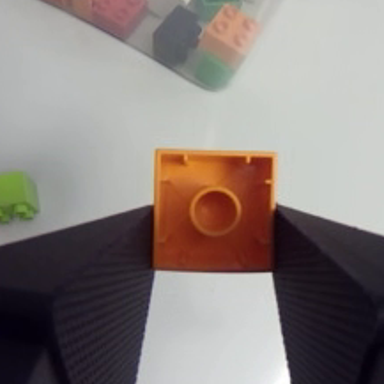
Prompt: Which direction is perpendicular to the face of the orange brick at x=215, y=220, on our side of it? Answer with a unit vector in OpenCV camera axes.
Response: x=-0.07, y=-0.03, z=-1.00

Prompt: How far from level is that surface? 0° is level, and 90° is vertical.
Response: 17°

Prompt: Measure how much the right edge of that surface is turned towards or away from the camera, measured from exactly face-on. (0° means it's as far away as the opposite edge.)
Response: 1° towards

